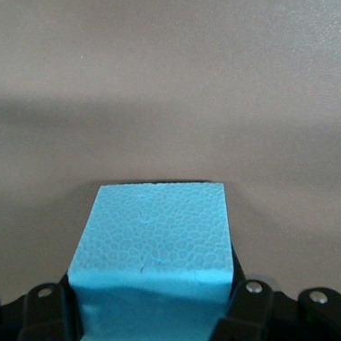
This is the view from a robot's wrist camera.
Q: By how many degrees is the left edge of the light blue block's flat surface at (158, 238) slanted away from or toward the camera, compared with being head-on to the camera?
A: Away by 5°
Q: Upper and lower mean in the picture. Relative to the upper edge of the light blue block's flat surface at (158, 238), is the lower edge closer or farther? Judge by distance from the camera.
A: Closer
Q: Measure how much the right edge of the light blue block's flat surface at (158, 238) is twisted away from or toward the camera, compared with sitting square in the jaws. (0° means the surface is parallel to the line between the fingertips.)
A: Toward by 1°
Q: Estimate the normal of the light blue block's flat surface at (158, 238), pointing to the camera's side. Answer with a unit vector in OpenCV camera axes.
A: (-0.03, -0.88, -0.47)
